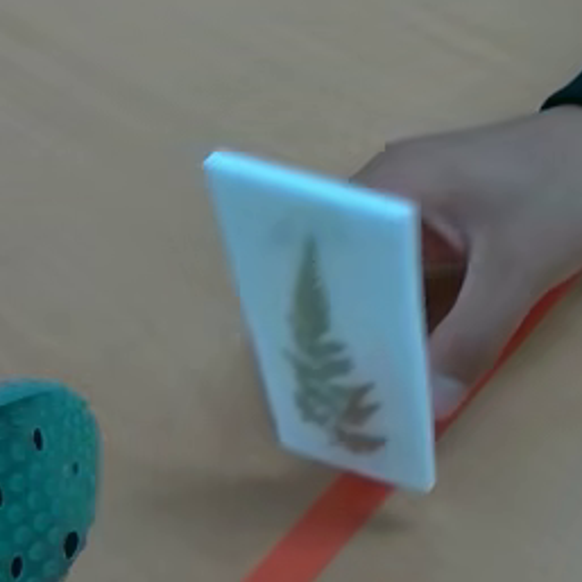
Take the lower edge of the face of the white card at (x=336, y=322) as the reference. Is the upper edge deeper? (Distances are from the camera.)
No
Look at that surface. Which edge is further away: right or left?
The left edge
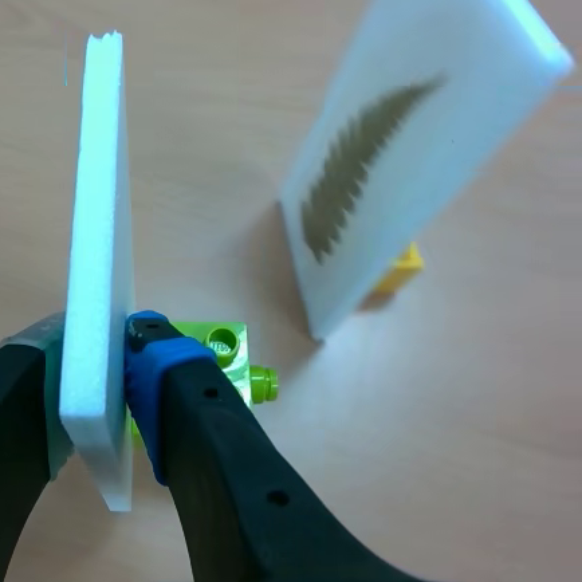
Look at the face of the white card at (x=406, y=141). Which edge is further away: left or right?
The left edge
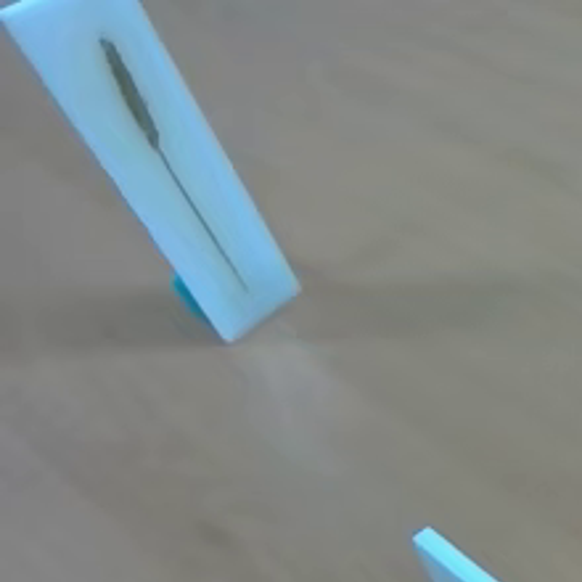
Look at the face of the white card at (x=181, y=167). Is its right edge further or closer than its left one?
Further
